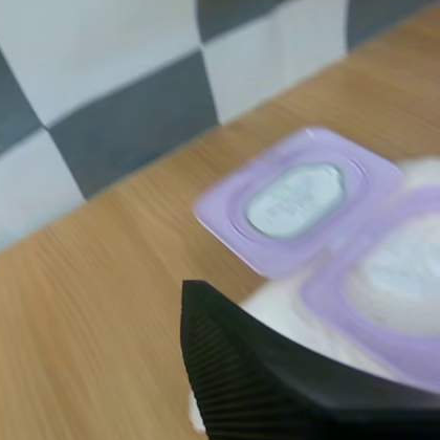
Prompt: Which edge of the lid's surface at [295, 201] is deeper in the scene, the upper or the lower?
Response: Upper

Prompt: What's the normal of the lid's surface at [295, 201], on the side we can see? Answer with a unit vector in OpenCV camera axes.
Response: x=-0.02, y=-0.58, z=-0.81

